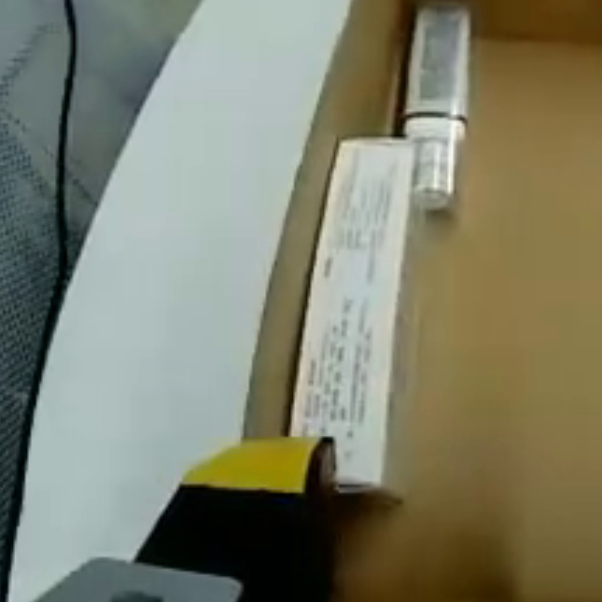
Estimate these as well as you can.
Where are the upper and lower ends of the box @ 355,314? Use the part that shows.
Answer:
375,138 and 345,491
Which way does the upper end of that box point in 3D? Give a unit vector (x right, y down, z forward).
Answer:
(0.14, -0.92, 0.36)
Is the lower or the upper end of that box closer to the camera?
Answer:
Lower.
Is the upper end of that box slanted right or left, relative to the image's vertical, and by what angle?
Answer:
Right by 5 deg.
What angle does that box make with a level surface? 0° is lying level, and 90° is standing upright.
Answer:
0 deg.
